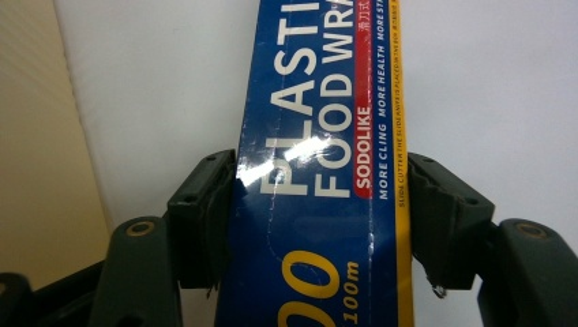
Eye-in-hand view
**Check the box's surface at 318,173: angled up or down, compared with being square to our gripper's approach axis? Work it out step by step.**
Normal (right, down, forward): (-0.15, -0.33, -0.93)
Fingers: (0.00, -0.30, 0.95)
Result: up

